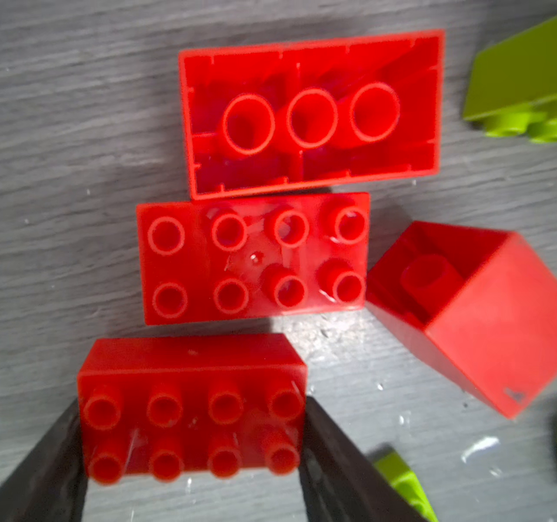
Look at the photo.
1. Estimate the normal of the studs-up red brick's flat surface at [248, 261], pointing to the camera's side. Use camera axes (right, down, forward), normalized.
[0.36, 0.22, -0.91]
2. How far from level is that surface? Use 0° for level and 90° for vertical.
1°
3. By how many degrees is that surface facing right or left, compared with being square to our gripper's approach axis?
Right by 4°
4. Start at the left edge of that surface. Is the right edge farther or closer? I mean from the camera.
Farther
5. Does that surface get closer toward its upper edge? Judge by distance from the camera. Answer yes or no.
Yes
